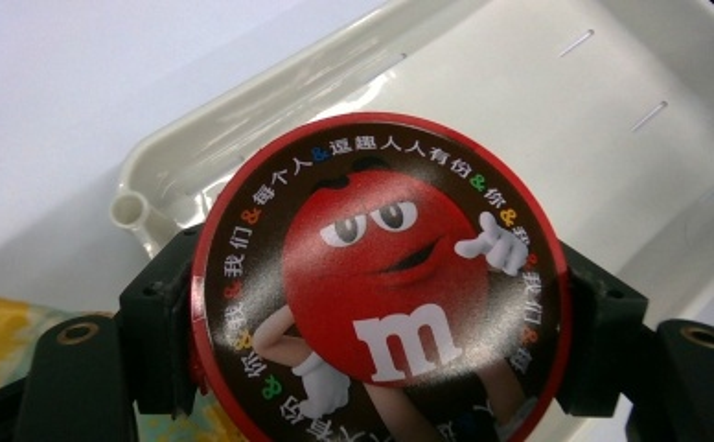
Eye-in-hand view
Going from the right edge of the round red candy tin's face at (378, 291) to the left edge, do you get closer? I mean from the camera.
Yes
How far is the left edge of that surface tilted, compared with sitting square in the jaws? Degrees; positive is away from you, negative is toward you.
-4
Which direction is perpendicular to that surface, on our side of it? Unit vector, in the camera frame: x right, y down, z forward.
x=0.14, y=-0.22, z=-0.97
